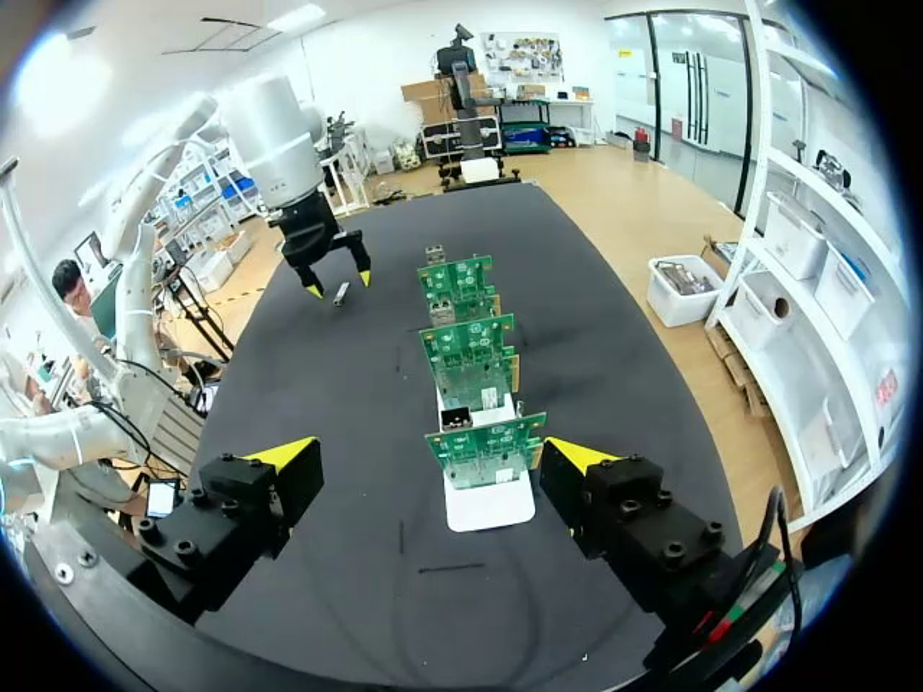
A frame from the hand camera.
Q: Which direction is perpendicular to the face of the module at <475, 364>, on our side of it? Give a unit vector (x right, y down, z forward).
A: [0.14, 0.73, -0.67]
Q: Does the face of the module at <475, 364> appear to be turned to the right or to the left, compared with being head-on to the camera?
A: To the right
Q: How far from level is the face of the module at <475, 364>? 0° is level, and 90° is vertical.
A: 90°
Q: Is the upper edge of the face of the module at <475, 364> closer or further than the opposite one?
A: Closer
